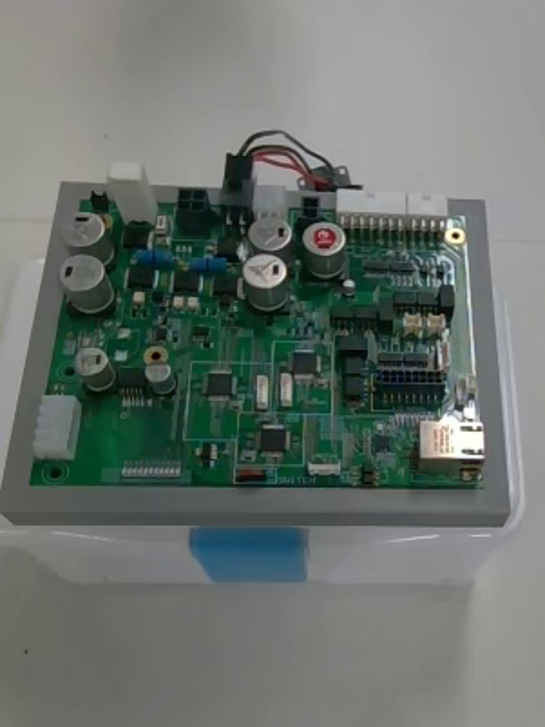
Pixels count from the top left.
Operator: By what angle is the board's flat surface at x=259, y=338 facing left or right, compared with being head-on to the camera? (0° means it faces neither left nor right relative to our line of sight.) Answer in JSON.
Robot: {"direction": "left", "degrees": 8}
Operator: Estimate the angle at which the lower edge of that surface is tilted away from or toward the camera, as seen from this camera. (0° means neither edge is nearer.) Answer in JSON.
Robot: {"direction": "toward", "degrees": 36}
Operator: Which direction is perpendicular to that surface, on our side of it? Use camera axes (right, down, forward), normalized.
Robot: x=-0.10, y=-0.56, z=-0.82
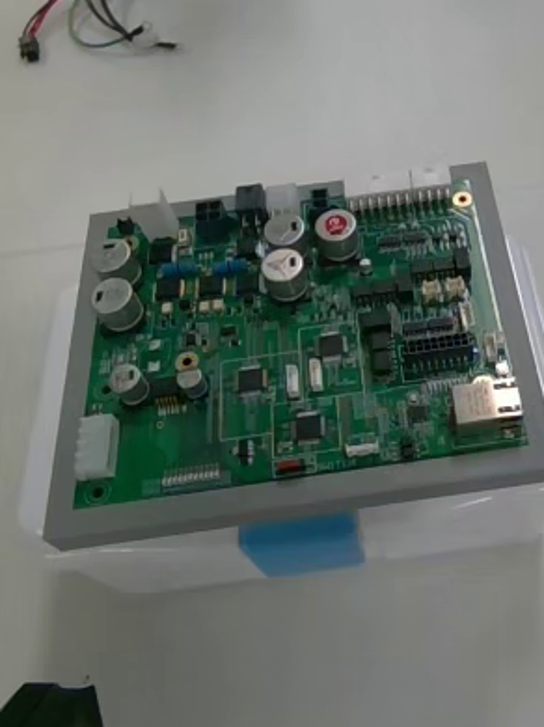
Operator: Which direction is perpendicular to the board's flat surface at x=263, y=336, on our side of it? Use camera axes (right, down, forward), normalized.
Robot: x=-0.24, y=-0.51, z=-0.83
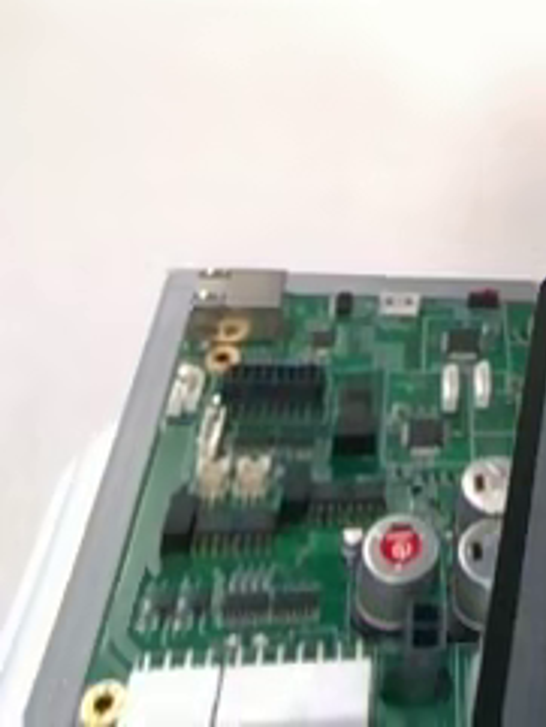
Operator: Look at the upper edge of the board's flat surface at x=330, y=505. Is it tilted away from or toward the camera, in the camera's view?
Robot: Away
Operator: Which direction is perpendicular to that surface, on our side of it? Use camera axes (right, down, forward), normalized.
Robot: x=0.05, y=-0.73, z=-0.68
